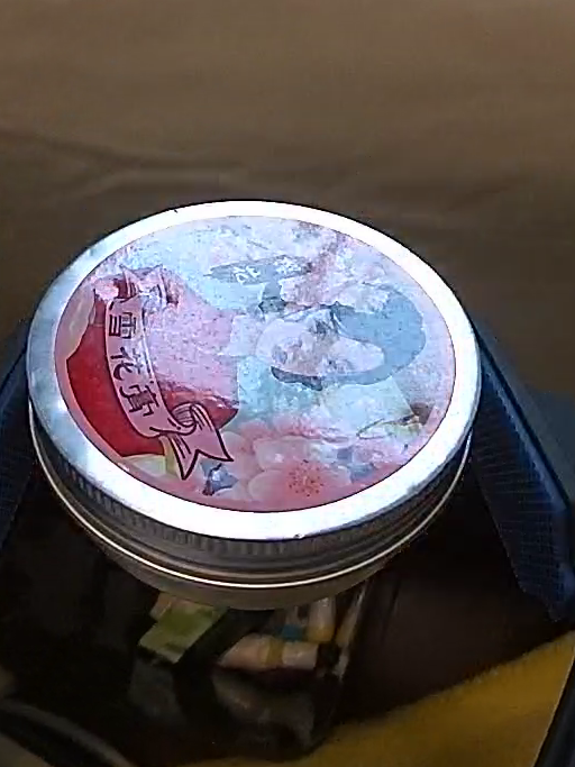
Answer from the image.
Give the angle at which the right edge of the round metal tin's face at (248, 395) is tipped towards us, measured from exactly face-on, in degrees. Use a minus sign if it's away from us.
-4
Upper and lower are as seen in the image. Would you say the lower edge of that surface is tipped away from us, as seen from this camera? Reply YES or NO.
NO
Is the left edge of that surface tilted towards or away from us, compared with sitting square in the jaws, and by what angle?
3° towards.
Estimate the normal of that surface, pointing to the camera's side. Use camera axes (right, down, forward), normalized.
[0.10, -0.60, -0.80]
